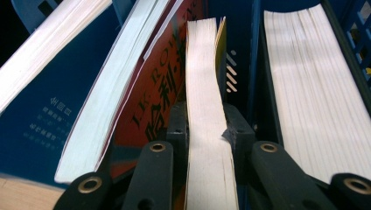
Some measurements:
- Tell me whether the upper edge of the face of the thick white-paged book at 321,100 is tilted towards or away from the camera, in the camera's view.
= Away from the camera.
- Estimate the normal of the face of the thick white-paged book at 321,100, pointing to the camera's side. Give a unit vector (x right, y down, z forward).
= [-0.24, -0.57, -0.79]
